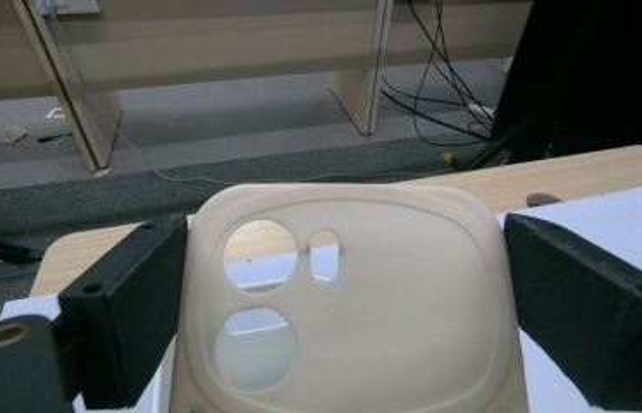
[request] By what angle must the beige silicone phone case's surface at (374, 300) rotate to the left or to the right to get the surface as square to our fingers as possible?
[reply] turn it 1 degree right
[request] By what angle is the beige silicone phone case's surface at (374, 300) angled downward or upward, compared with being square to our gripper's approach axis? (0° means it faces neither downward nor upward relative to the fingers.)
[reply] 25 degrees up
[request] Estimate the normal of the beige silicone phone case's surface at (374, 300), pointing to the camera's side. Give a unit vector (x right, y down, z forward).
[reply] (0.01, -0.13, -0.99)
